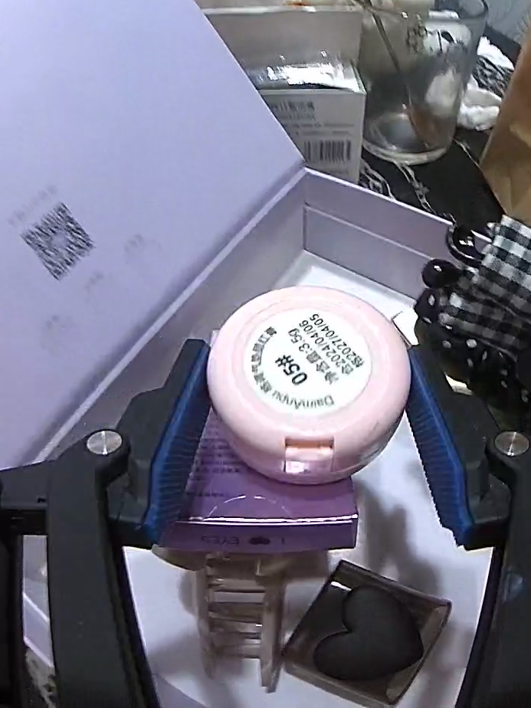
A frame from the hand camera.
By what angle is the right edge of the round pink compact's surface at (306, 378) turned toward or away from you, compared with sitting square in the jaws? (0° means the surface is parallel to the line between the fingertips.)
0 degrees
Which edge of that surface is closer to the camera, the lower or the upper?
the lower edge
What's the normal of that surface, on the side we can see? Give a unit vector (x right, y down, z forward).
[-0.05, -0.46, -0.88]
